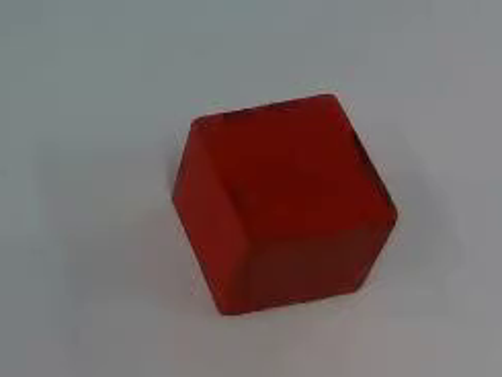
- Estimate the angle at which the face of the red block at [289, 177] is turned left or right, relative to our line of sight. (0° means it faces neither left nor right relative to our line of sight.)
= 13° right
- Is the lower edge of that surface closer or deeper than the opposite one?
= Closer
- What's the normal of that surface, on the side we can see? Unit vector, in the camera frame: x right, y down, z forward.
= [0.18, -0.51, -0.84]
